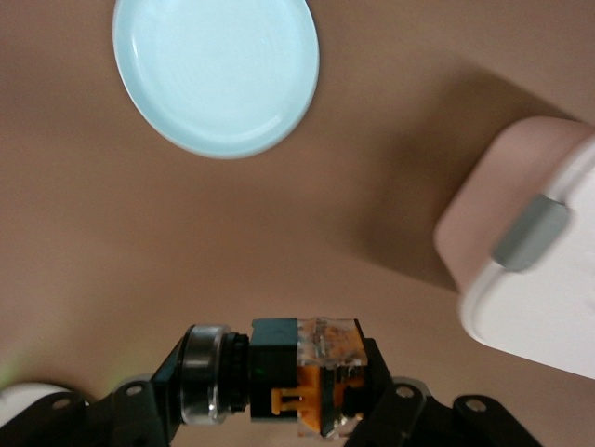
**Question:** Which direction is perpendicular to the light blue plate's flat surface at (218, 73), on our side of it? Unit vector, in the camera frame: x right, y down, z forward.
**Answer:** (0.08, 0.44, -0.89)

